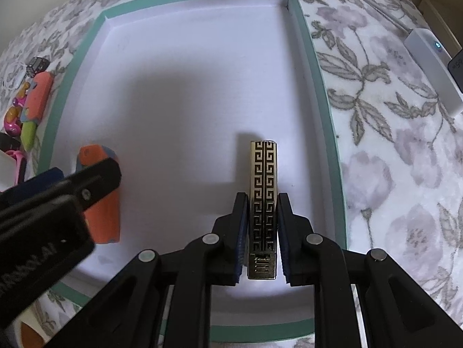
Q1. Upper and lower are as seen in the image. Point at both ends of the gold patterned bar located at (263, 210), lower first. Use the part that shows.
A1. (262, 279) and (264, 140)

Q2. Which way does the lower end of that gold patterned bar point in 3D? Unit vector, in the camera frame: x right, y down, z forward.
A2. [-0.05, 0.98, -0.19]

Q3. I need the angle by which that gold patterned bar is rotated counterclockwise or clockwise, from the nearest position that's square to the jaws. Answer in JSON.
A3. {"direction": "clockwise", "degrees": 1}

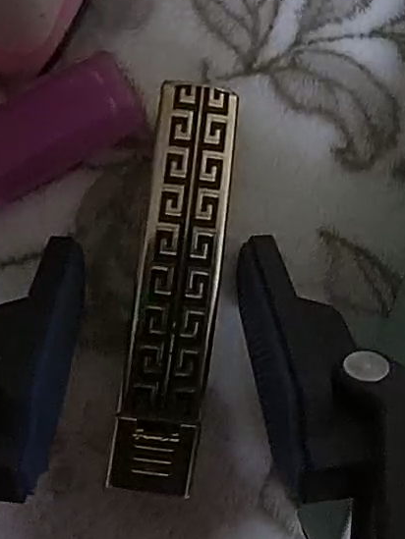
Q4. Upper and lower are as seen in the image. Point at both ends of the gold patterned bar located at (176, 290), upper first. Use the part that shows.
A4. (199, 84) and (149, 493)

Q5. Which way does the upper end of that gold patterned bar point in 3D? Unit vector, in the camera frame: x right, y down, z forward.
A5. [0.11, -0.99, 0.05]

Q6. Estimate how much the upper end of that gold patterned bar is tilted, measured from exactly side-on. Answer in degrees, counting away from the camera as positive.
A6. 1

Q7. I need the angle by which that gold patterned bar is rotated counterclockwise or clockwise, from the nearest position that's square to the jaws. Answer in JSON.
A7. {"direction": "clockwise", "degrees": 8}

